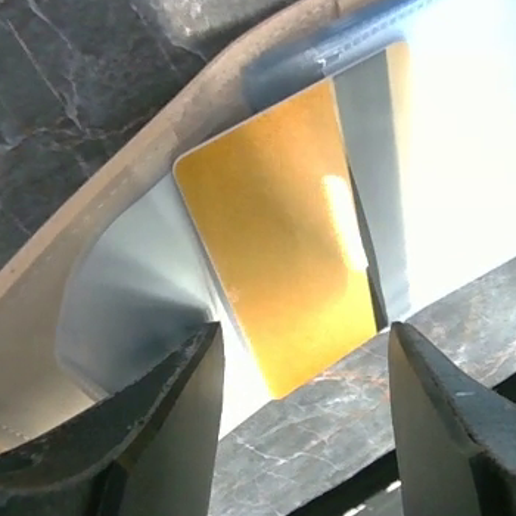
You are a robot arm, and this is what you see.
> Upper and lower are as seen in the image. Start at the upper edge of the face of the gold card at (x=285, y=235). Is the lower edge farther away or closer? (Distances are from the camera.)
farther away
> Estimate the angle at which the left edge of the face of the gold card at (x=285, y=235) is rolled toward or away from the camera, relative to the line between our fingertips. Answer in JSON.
{"direction": "toward", "degrees": 27}
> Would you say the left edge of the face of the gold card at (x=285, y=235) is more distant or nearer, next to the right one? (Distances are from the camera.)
nearer
